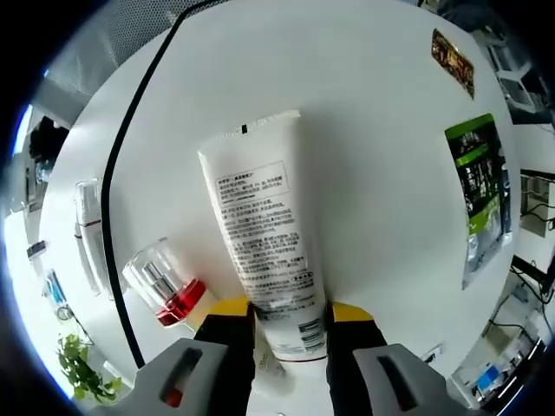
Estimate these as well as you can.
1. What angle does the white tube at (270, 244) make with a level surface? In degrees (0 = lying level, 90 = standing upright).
4°
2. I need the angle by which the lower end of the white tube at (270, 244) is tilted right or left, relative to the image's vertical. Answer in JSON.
{"direction": "right", "degrees": 15}
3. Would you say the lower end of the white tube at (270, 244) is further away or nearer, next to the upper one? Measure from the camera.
further away
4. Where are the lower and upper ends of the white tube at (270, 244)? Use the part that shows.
(306, 364) and (242, 121)
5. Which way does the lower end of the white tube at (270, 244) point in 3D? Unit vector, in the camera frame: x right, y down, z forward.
[0.23, 0.97, 0.09]
